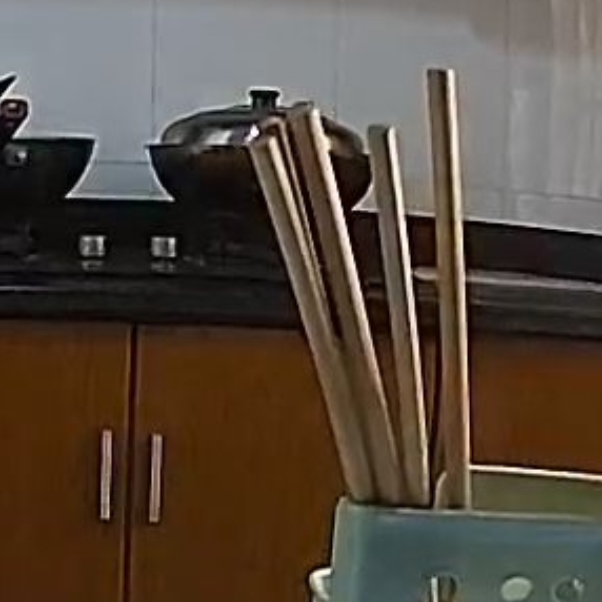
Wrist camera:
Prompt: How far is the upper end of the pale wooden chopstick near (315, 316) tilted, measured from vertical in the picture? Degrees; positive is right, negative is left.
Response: -15

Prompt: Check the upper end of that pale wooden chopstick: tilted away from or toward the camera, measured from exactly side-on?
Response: Toward the camera

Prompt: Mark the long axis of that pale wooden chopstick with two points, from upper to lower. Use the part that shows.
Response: (261, 130) and (364, 504)

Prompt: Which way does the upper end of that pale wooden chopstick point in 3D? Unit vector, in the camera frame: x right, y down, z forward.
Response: x=-0.23, y=-0.87, z=-0.44

